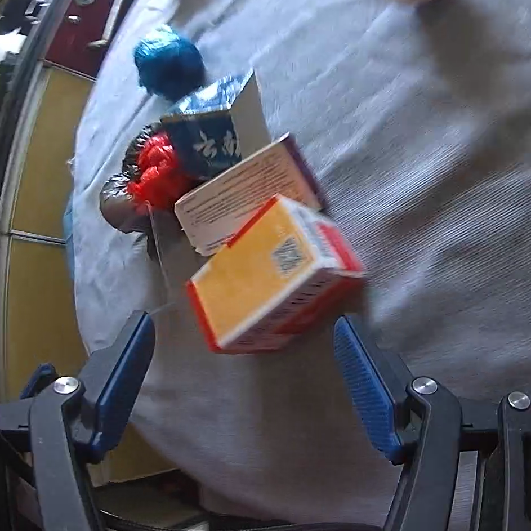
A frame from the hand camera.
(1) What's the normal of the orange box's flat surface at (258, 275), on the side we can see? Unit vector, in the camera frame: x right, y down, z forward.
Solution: x=-0.59, y=-0.11, z=-0.80
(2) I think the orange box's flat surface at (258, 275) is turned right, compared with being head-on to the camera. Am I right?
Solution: No
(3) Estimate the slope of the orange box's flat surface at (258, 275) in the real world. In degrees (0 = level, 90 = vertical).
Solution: 5°
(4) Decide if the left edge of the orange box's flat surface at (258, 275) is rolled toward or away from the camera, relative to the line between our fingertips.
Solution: Away
